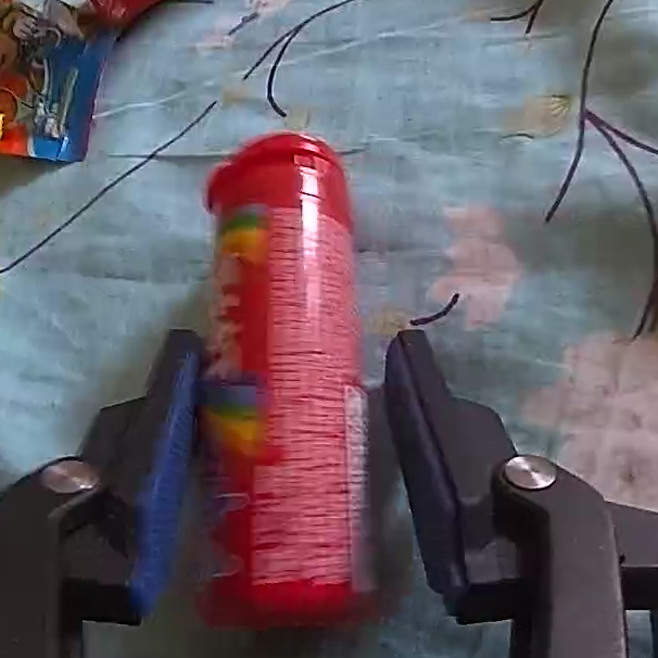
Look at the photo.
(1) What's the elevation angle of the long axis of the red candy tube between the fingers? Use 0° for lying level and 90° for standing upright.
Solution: 0 degrees
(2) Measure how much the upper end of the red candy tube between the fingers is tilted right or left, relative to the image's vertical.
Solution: 2 degrees left
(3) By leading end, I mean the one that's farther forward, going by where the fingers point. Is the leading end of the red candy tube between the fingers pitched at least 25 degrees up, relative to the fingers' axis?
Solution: yes
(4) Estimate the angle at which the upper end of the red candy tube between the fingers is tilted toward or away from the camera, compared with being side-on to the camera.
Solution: 24 degrees away from the camera
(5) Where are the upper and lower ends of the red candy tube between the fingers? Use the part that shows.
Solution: [279, 133] and [293, 626]
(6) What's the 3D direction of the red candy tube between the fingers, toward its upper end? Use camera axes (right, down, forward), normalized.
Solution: x=-0.06, y=-0.91, z=0.42
